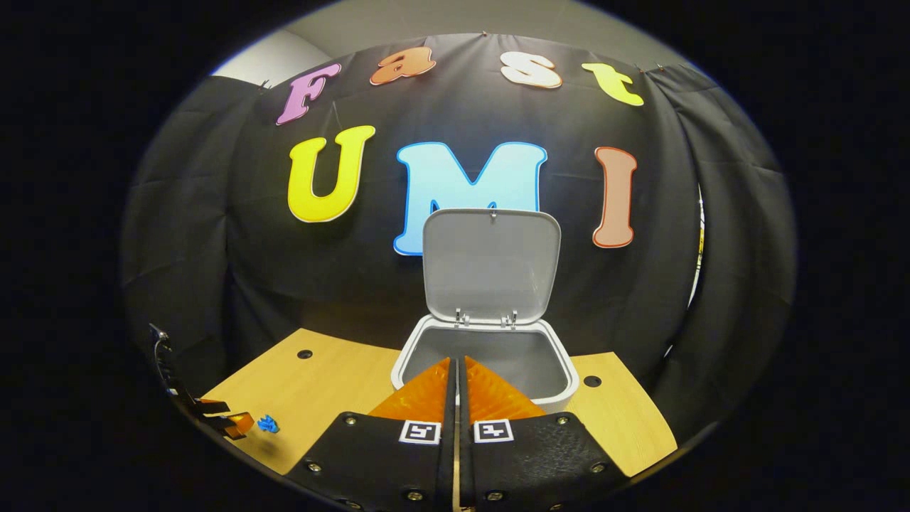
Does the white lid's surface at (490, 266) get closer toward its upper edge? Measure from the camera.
yes
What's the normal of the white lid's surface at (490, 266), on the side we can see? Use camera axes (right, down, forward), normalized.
x=-0.12, y=0.28, z=-0.95
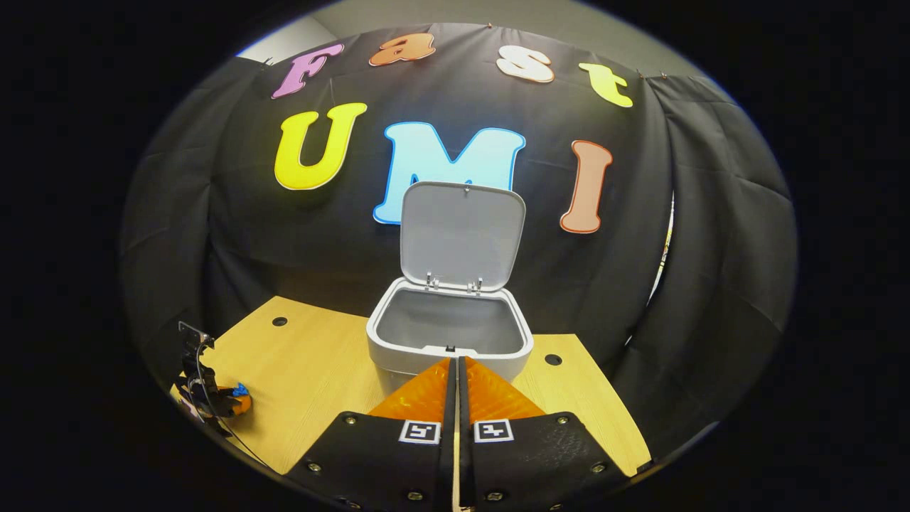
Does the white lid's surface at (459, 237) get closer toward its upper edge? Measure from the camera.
yes
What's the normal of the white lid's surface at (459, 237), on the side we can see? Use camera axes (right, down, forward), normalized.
x=-0.04, y=0.37, z=-0.93
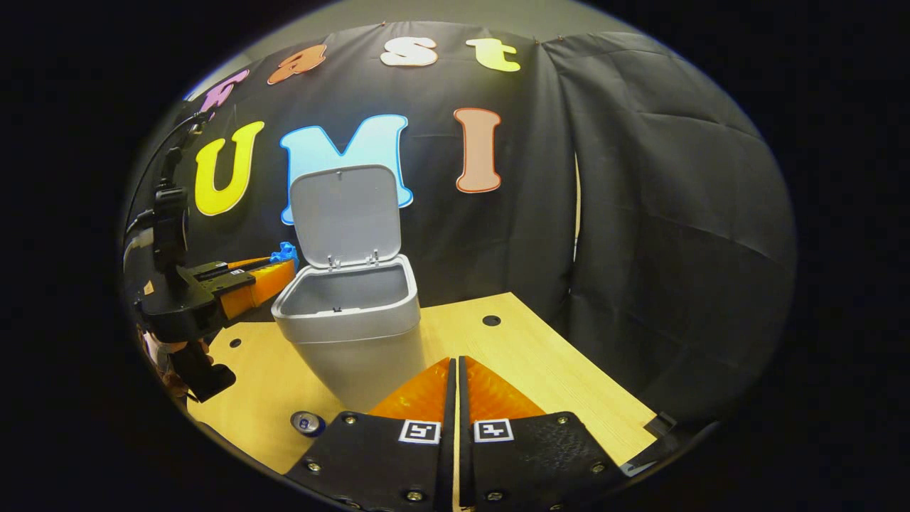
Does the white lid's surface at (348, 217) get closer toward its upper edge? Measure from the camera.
yes
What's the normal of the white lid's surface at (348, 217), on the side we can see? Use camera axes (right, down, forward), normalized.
x=0.28, y=0.38, z=-0.88
